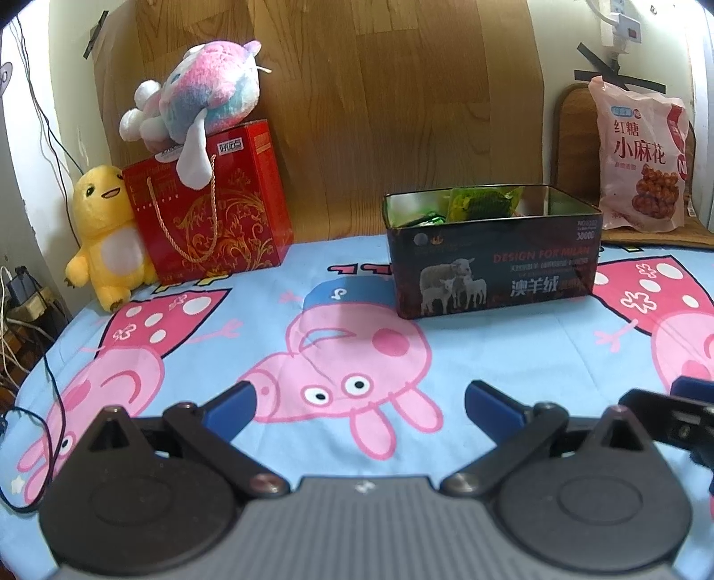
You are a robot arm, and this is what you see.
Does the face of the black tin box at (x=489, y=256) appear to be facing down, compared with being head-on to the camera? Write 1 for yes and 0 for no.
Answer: 1
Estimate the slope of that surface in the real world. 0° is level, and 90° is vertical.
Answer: 88 degrees
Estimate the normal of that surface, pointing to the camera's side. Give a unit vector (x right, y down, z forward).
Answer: x=-0.03, y=0.49, z=-0.87
